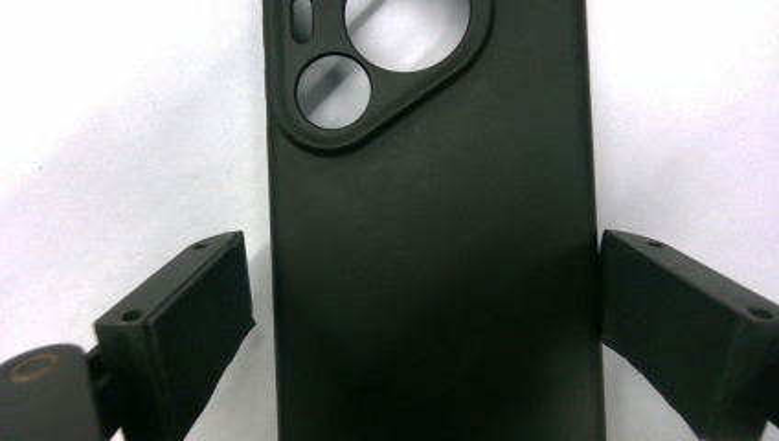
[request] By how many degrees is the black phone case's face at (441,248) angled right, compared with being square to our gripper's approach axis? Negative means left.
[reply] -4
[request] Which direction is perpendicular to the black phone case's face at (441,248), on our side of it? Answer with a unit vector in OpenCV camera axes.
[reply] x=-0.07, y=0.02, z=-1.00
